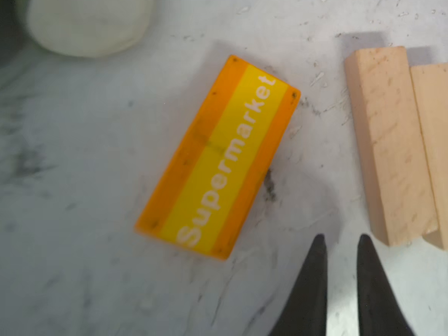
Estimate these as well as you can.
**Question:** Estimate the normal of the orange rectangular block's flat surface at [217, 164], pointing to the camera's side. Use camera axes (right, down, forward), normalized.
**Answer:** [-0.07, 0.07, -0.99]

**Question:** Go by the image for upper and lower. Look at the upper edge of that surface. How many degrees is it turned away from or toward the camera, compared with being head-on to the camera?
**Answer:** 3 degrees toward the camera

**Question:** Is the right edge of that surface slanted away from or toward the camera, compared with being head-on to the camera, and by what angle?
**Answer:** 5 degrees toward the camera

